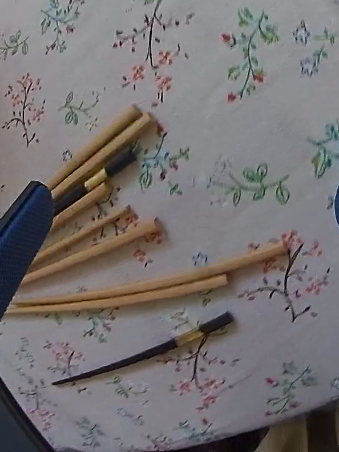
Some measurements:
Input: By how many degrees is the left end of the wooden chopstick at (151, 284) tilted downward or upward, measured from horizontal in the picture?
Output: 11 degrees down
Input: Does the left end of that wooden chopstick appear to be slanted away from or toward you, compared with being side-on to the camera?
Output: away
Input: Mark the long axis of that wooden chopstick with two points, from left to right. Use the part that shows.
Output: (13, 302) and (286, 247)
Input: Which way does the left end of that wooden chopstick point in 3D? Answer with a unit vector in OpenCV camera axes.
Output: x=-0.83, y=0.28, z=0.48
